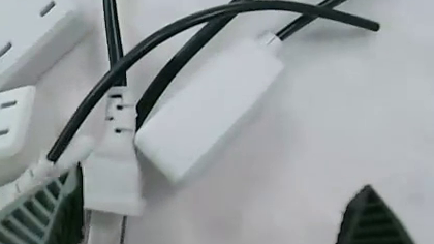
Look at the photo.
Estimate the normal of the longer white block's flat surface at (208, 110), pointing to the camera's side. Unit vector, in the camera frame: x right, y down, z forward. x=0.00, y=-0.21, z=-0.98
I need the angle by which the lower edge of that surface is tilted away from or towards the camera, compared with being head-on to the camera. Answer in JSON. {"direction": "towards", "degrees": 14}
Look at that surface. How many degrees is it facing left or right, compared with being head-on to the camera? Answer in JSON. {"direction": "left", "degrees": 1}
